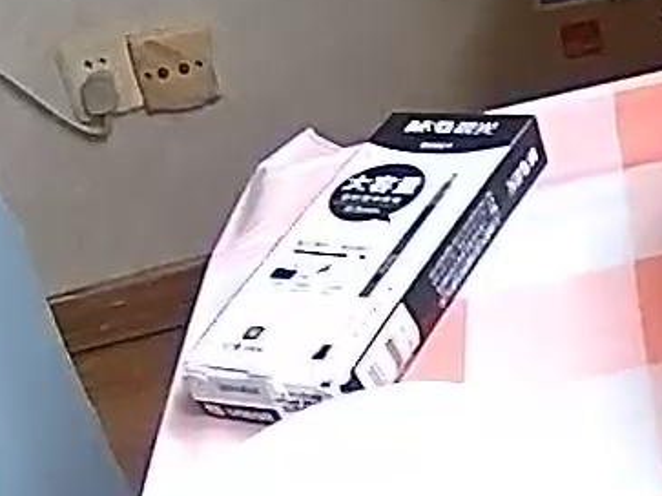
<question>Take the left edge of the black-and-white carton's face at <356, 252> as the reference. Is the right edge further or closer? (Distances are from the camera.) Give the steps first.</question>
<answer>Normal (right, down, forward): x=-0.29, y=-0.82, z=-0.50
Result: Closer</answer>
